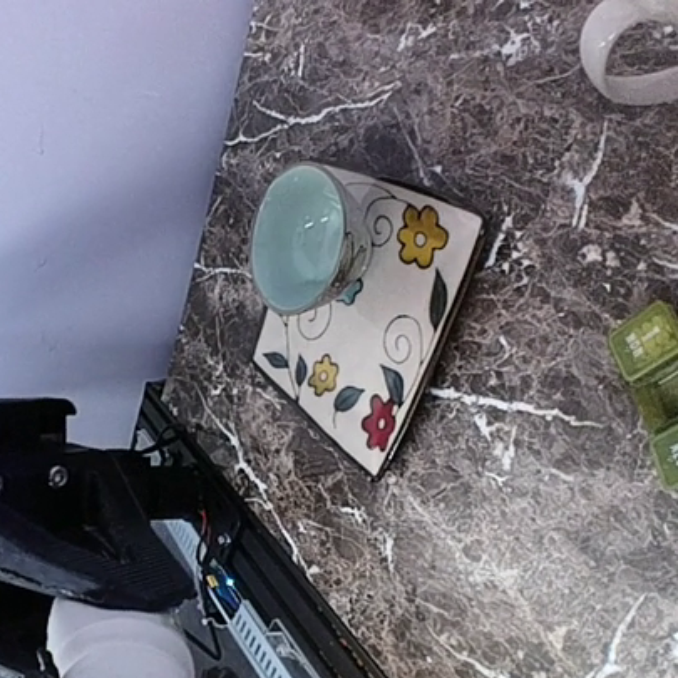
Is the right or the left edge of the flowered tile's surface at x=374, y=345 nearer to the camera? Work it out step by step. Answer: Normal (right, down, forward): (-0.74, -0.13, -0.66)
Result: Right.
